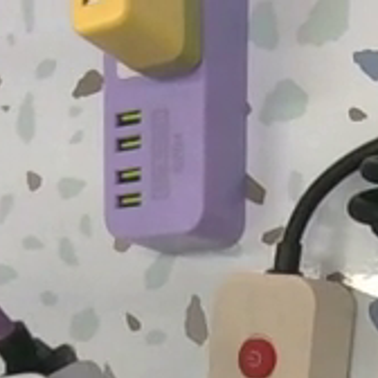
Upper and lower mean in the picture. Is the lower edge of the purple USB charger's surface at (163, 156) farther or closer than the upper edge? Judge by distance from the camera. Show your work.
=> Normal (right, down, forward): x=-0.59, y=-0.19, z=-0.78
Result: closer
